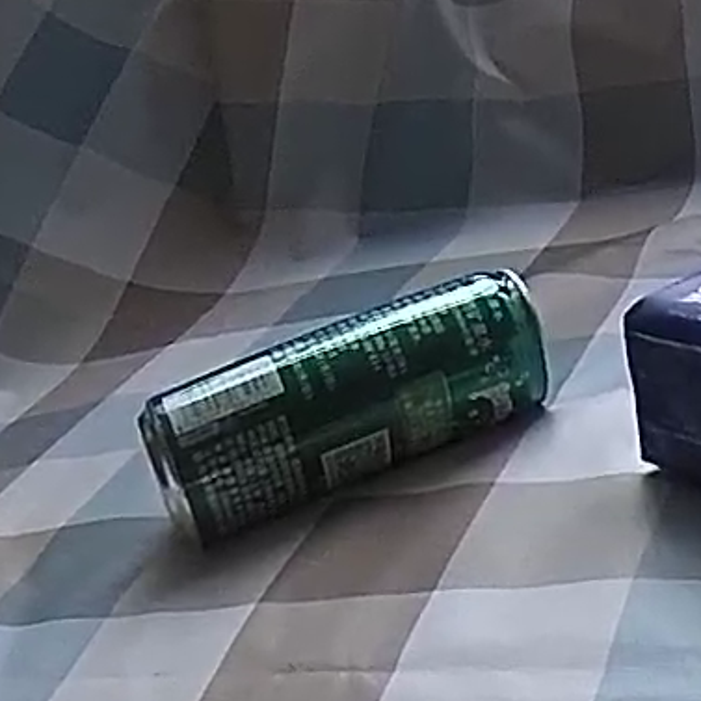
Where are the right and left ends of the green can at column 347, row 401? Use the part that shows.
column 541, row 324 and column 158, row 487
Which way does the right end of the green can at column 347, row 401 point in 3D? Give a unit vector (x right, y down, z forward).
x=0.92, y=-0.35, z=0.16
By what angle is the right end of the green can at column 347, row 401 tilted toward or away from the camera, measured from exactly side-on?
9° away from the camera.
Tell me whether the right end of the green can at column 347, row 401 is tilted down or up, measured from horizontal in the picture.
Up.
